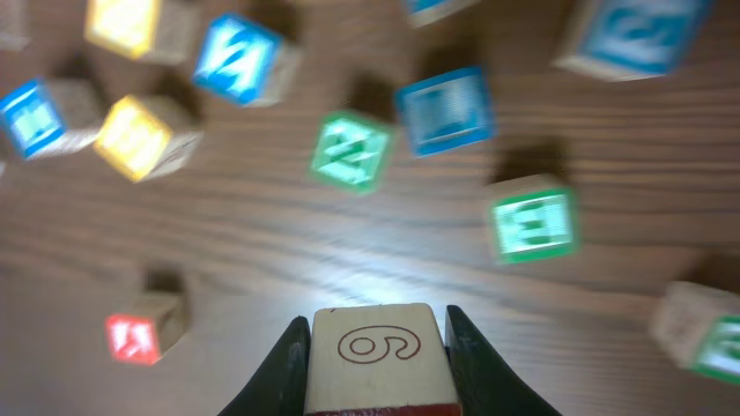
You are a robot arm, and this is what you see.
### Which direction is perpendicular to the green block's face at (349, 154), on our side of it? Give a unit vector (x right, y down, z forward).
x=-0.17, y=0.28, z=-0.94

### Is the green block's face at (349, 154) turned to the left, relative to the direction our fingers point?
Yes.

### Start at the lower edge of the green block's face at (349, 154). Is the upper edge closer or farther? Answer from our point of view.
Closer.

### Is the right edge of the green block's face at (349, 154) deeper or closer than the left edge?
Closer.

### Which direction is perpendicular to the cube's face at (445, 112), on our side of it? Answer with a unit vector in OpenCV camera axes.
x=-0.17, y=0.28, z=-0.95

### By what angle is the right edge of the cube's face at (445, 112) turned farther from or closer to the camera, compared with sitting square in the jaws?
10 deg closer to the camera.

